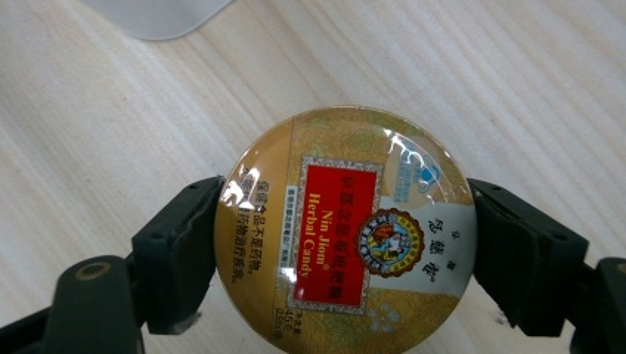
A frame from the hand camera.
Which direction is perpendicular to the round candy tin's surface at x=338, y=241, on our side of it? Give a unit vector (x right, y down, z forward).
[0.01, 0.08, -1.00]
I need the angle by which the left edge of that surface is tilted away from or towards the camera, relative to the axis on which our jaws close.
0 deg
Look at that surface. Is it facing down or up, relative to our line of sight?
Down
